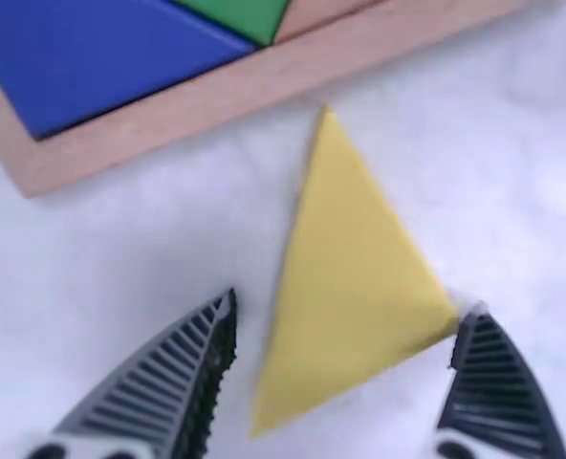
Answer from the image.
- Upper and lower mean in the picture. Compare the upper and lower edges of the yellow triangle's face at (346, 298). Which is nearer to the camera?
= upper
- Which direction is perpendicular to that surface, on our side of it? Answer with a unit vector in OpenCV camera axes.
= (0.01, 0.43, -0.90)
